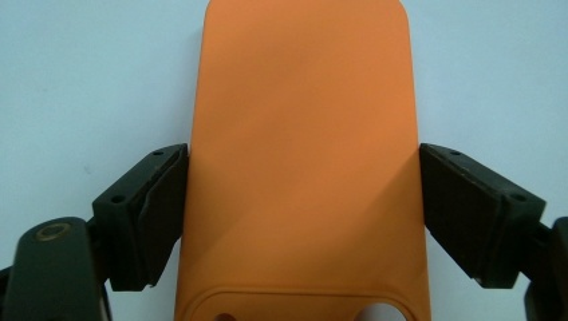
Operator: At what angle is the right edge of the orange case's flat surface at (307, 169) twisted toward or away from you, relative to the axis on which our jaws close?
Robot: 2 degrees away
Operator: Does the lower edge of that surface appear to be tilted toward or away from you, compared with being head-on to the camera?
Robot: Toward
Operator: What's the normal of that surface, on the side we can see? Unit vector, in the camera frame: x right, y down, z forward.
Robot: (0.03, -0.22, -0.97)
